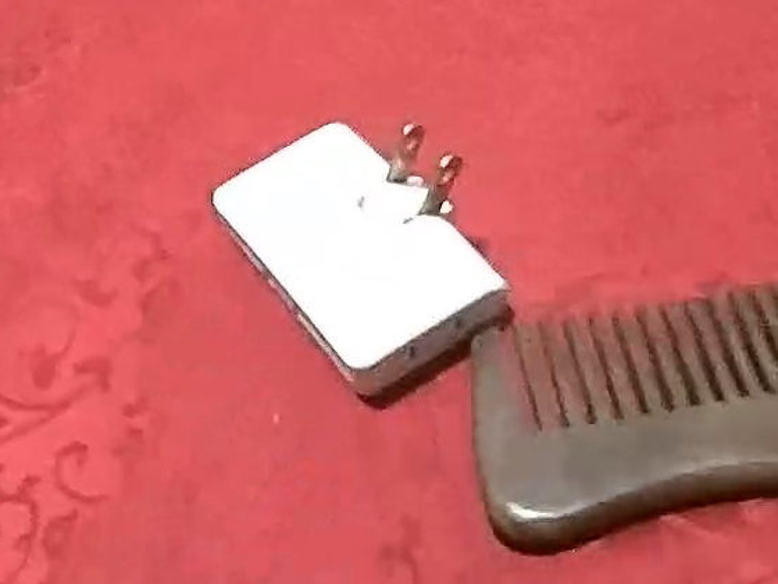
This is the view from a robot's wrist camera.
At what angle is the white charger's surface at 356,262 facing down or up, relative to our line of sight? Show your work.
Normal (right, down, forward): (-0.08, -0.55, -0.83)
Result: up by 35 degrees

